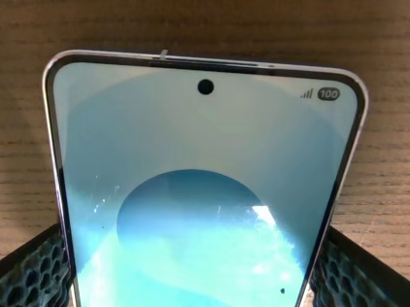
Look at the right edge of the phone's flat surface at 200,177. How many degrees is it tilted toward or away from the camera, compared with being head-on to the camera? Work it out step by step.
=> Normal (right, down, forward): (0.02, 0.49, -0.87)
Result: away by 1 degree
